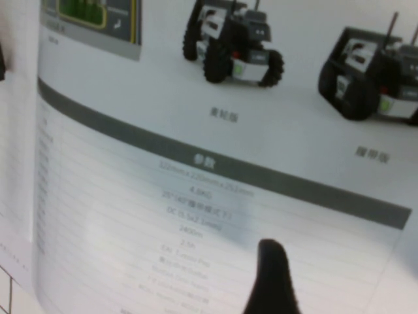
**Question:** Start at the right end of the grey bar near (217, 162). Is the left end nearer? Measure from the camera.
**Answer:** No

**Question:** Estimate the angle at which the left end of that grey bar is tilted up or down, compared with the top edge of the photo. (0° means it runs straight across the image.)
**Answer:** Up by 18 degrees

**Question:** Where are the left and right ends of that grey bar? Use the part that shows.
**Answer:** (31, 101) and (407, 224)

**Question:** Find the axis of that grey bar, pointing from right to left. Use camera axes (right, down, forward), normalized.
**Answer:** x=-0.91, y=-0.29, z=0.30

